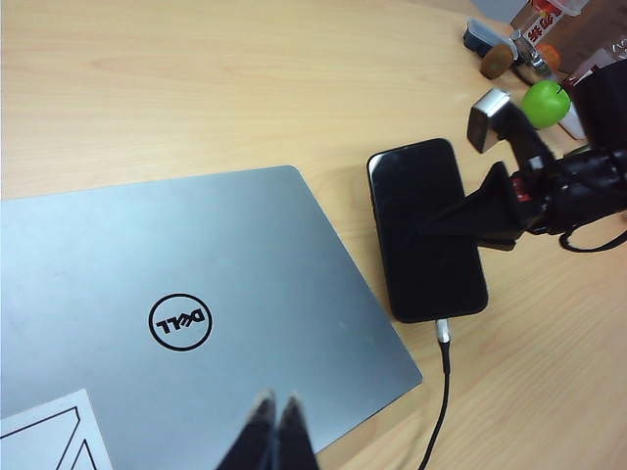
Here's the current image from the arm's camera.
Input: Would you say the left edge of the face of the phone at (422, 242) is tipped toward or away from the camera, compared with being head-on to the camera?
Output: away
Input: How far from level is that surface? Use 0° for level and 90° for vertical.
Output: 53 degrees
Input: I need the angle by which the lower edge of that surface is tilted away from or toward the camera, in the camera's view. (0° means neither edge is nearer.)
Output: toward by 12 degrees
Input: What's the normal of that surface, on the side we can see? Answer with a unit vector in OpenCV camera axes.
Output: (-0.37, -0.23, -0.90)
